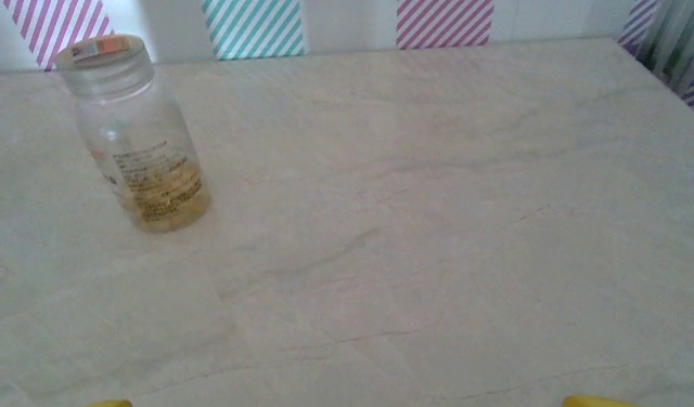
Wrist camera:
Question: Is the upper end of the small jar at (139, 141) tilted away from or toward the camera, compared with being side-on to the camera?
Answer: toward

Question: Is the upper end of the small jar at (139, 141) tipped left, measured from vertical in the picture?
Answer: yes

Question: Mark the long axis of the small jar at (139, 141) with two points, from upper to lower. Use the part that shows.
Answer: (95, 38) and (177, 228)

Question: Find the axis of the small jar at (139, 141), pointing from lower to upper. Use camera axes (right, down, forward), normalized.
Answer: (-0.09, -0.83, -0.55)

